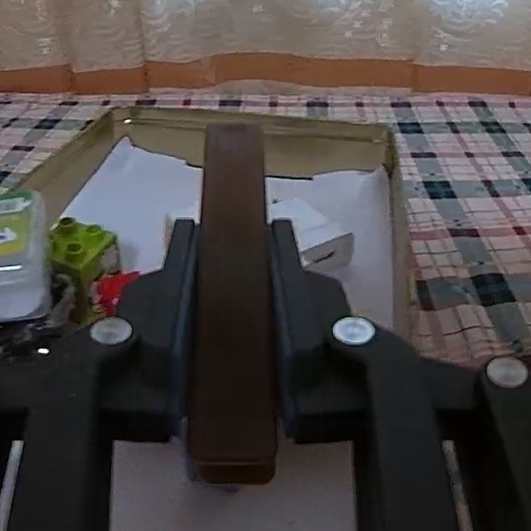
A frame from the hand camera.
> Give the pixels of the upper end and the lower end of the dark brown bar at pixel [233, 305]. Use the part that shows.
[234, 124] and [231, 484]
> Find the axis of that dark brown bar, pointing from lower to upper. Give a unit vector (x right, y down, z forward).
(-0.04, -0.82, 0.57)
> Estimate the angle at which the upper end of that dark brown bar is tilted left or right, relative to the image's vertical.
0 degrees.
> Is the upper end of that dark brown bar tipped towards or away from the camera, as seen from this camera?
Away from the camera.
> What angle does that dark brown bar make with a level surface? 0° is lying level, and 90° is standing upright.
15 degrees.
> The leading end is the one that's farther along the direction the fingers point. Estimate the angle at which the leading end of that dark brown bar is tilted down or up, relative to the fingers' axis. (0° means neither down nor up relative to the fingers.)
Up by 22 degrees.
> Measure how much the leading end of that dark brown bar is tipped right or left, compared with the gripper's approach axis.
Right by 1 degree.
